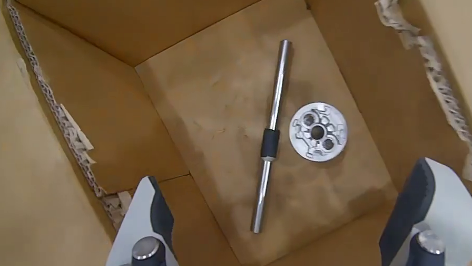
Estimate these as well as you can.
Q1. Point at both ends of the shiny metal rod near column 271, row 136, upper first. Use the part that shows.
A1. column 286, row 39 and column 255, row 233

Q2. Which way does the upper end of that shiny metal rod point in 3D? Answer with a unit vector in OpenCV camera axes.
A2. x=0.16, y=-0.99, z=-0.01

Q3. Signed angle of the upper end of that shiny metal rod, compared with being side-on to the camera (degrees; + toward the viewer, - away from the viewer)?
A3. 0

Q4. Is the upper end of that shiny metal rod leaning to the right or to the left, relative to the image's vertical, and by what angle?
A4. 9° to the right

